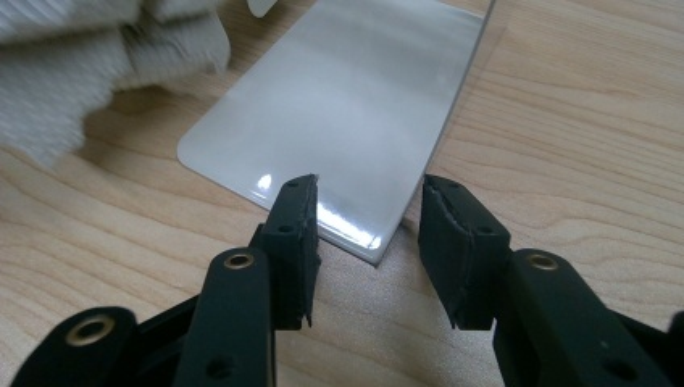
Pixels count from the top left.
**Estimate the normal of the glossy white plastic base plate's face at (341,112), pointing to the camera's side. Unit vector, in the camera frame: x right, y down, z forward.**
[-0.01, -0.50, -0.87]

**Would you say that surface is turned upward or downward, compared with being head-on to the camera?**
Up.

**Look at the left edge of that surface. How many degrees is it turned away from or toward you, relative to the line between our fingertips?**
Away by 1 deg.

